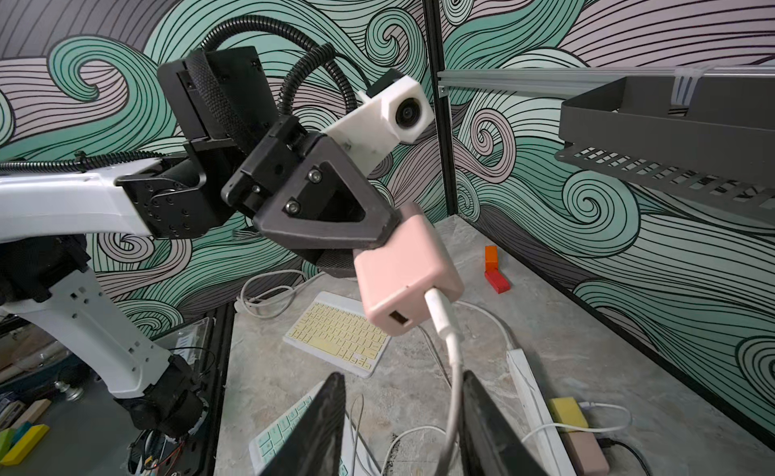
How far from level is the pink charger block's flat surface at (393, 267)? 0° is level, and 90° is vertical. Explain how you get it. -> Normal (right, down, forward): [-0.52, -0.47, -0.72]
Up: [-0.24, -0.80, -0.55]
Result: 27°
